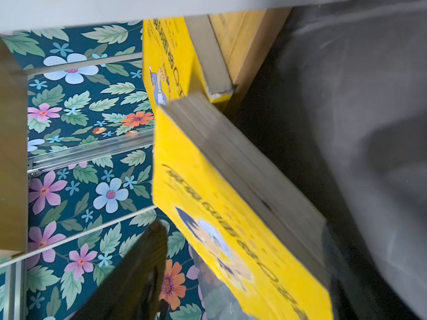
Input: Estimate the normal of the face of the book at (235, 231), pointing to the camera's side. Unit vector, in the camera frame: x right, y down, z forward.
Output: (-0.67, 0.60, -0.43)
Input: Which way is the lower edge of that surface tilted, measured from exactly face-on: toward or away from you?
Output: away from me
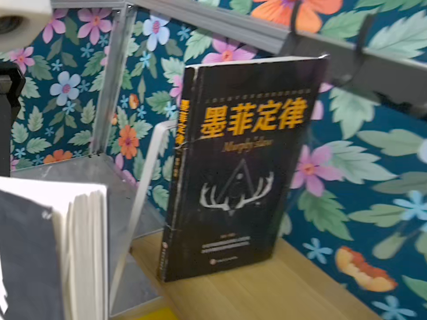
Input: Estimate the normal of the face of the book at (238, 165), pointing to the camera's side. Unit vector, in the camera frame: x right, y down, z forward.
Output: (0.67, 0.32, -0.67)
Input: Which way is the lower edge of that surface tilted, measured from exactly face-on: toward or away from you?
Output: away from me
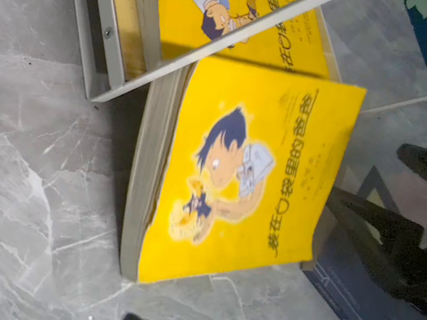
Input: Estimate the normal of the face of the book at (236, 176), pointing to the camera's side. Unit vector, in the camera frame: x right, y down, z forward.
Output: (0.84, 0.22, -0.50)
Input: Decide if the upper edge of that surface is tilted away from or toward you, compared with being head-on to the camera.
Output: toward me
